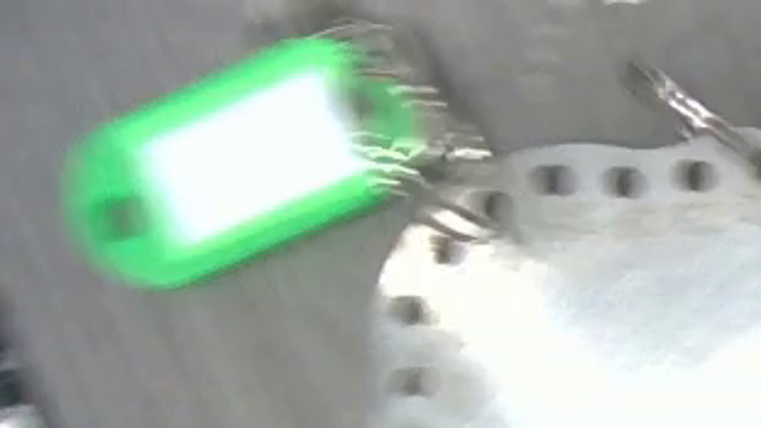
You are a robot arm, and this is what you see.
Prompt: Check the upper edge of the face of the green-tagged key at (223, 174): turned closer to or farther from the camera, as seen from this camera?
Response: farther

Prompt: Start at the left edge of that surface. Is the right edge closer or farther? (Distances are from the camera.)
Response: closer

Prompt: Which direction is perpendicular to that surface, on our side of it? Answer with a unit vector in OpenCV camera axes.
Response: x=-0.53, y=-0.15, z=-0.84

